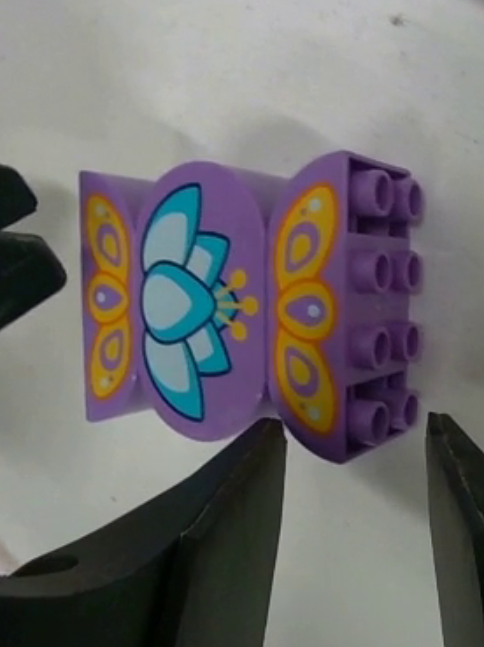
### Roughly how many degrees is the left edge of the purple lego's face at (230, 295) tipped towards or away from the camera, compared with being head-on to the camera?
Away by 40 degrees

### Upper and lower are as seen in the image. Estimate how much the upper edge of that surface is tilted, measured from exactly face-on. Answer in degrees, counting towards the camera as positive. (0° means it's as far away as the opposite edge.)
1

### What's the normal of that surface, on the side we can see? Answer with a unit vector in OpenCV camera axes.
[-0.64, 0.05, -0.77]

